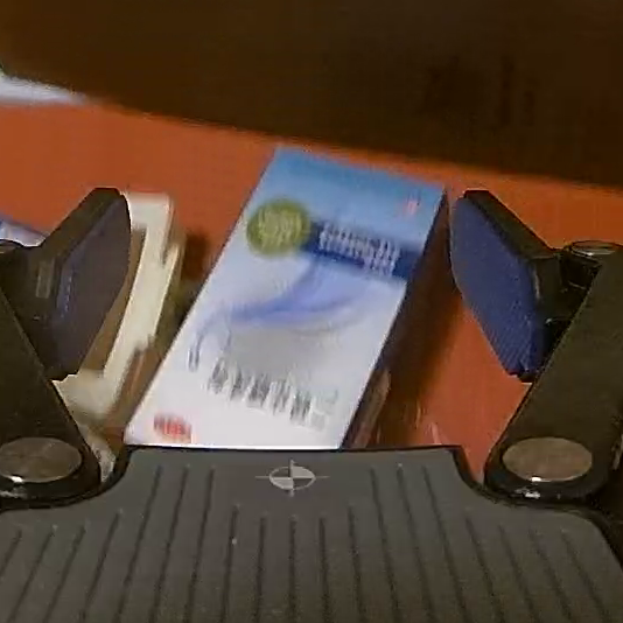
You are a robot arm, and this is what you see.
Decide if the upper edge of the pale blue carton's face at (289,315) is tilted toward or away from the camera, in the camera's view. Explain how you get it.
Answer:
Normal (right, down, forward): (-0.18, -0.40, -0.90)
Result: away from the camera
